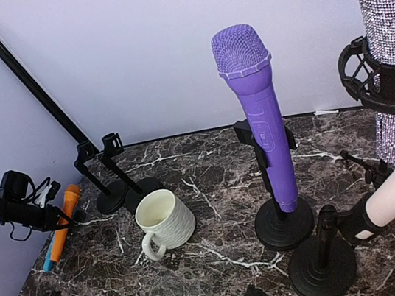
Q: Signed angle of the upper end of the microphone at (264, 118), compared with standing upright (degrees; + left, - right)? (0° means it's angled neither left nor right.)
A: 0
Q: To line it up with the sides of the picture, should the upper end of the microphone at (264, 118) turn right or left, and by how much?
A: turn it 19 degrees right
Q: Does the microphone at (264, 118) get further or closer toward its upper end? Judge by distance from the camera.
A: closer
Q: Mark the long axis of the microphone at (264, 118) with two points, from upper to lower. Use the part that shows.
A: (226, 28) and (291, 212)
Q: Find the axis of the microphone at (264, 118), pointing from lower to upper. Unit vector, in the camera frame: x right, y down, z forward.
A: x=-0.42, y=-0.71, z=-0.57
